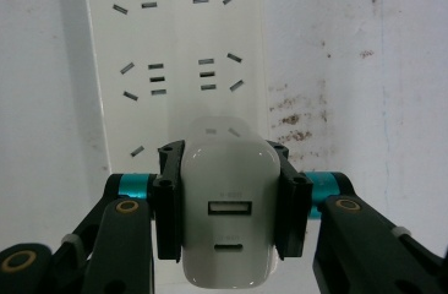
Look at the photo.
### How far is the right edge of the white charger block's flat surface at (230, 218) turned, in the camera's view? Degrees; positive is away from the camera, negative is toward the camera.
9

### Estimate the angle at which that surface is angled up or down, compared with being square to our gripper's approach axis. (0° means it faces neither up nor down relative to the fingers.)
4° up

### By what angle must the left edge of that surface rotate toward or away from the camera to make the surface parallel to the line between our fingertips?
0°

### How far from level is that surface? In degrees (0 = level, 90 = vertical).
6°

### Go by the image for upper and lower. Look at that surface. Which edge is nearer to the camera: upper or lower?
upper

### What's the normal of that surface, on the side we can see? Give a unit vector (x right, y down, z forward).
(0.12, 0.23, -0.96)

